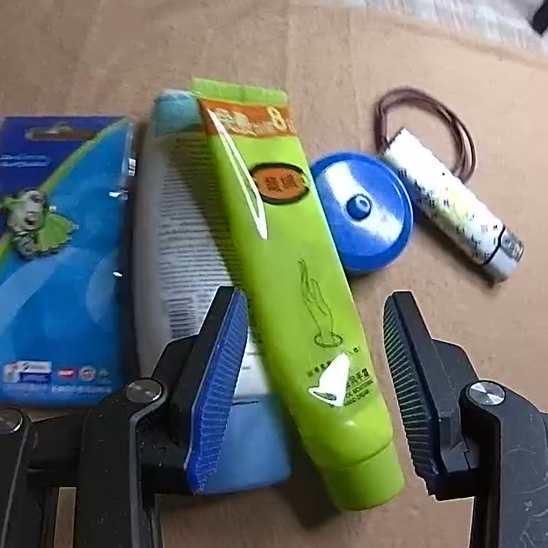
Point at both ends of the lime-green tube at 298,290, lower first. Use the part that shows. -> 366,508 and 237,68
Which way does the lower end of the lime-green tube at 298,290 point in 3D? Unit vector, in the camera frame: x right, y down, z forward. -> [0.27, 0.96, -0.10]
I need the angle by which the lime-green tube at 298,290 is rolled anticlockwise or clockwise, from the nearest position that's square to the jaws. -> anticlockwise by 19°
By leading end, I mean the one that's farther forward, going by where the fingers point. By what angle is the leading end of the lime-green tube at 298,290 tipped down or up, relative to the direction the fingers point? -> up by 58°
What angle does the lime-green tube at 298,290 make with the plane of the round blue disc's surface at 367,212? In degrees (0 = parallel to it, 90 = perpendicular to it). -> 0°
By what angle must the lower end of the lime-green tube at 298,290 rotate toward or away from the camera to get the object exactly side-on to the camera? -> turn it away from the camera by 4°
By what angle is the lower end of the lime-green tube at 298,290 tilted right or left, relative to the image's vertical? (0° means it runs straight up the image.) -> right by 16°
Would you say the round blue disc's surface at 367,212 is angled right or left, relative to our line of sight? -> right
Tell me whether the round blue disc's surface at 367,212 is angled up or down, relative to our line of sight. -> up
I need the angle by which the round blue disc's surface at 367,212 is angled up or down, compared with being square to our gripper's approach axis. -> up by 38°
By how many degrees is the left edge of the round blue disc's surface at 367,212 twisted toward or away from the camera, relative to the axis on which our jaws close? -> toward the camera by 18°
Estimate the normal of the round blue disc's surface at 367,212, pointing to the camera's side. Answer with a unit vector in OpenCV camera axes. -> [0.24, -0.17, -0.96]
